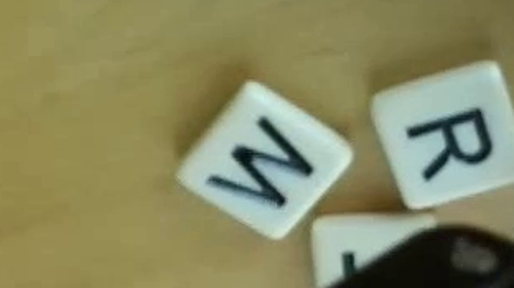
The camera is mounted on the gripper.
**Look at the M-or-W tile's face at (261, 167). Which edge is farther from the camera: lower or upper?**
lower

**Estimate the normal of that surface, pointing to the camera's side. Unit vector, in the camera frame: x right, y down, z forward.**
x=-0.07, y=0.51, z=-0.86

